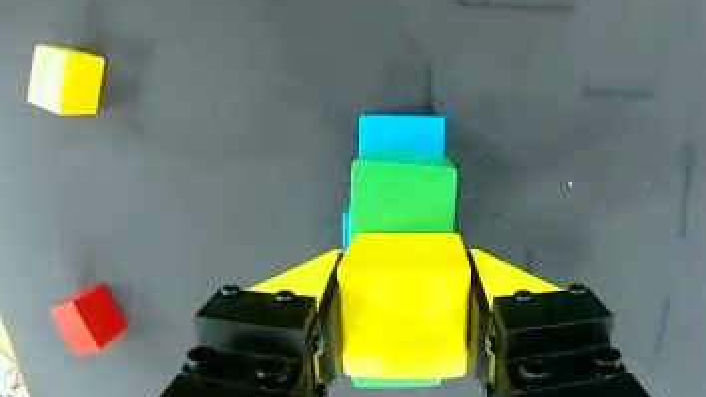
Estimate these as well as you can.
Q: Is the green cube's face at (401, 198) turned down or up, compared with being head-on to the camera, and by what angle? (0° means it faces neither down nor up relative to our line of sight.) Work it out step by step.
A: Normal (right, down, forward): (-0.15, 0.21, -0.97)
Result: Down by 12 degrees
